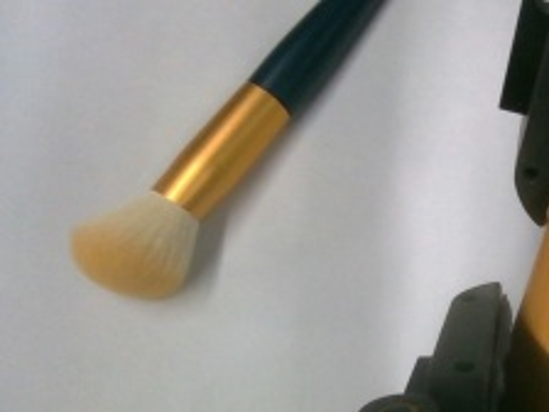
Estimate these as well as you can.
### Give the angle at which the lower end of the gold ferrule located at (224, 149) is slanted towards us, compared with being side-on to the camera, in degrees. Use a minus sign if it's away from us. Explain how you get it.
Ends: lower (177, 205); upper (271, 95)
Axis, upper to lower (right, down, forward): (-0.58, 0.79, -0.19)
Result: 13

